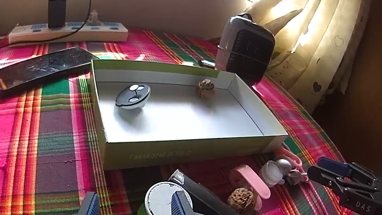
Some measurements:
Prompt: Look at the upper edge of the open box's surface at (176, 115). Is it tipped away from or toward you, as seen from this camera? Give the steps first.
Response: Normal (right, down, forward): [0.36, -0.76, -0.54]
Result: away

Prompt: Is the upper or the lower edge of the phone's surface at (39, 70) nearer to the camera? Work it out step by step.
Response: Normal (right, down, forward): [0.34, -0.78, -0.52]
Result: lower

